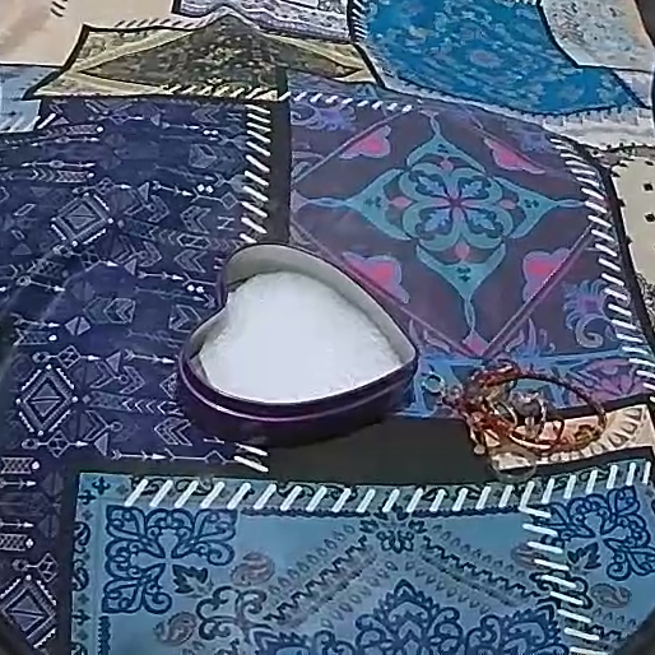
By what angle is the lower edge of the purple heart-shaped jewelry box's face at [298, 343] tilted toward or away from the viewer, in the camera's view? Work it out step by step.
Normal (right, down, forward): [0.12, -0.65, -0.75]
Result: toward by 39°
